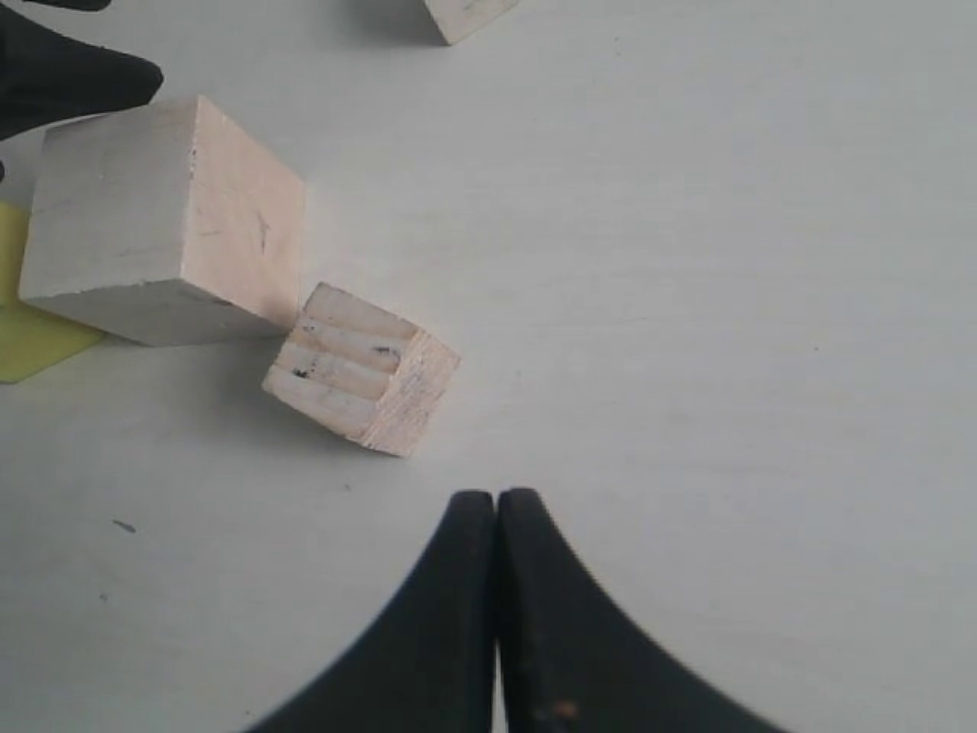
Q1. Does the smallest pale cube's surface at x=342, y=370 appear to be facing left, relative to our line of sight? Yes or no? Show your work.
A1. Normal (right, down, forward): (-0.32, -0.22, -0.92)
Result: Yes.

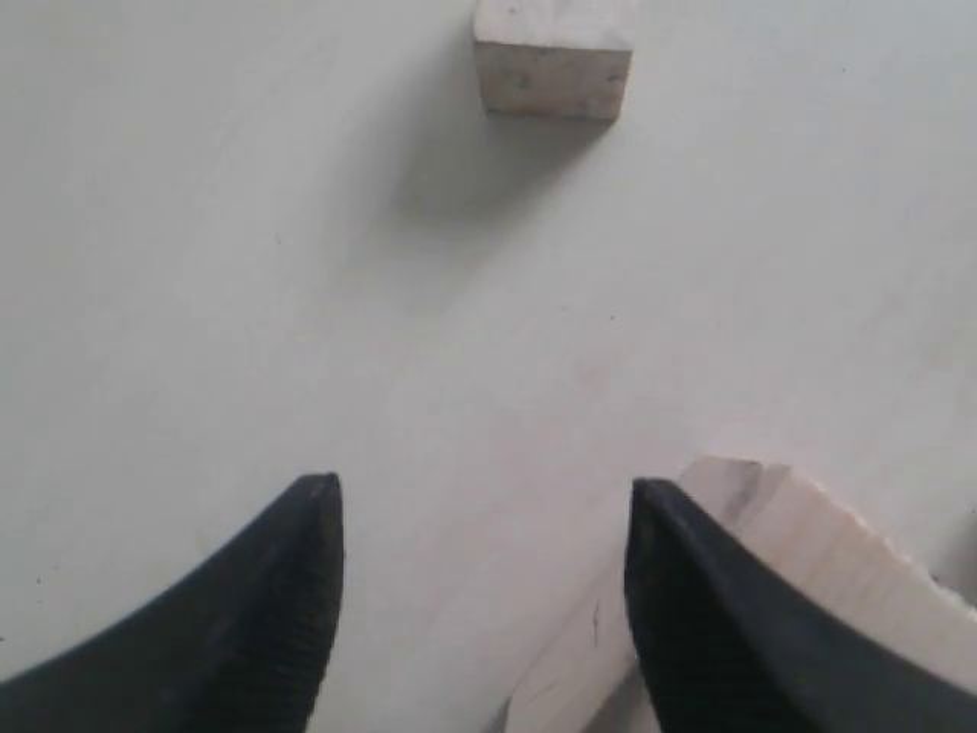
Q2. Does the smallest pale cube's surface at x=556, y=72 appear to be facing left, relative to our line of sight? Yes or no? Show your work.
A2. Normal (right, down, forward): (-0.12, 0.99, -0.11)
Result: Yes.

